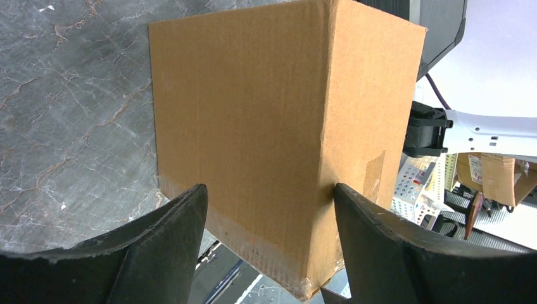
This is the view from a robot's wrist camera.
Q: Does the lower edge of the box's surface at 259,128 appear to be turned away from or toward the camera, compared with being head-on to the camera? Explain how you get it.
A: Normal (right, down, forward): x=-0.71, y=0.17, z=-0.68
Result: Away
